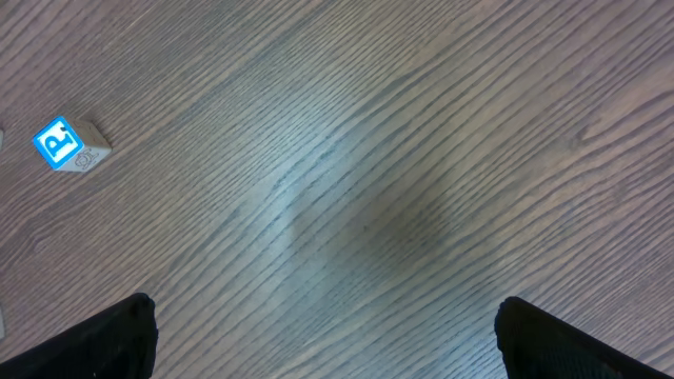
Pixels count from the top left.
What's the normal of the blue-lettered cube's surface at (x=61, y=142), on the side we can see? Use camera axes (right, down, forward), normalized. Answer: (-0.02, 0.00, -1.00)
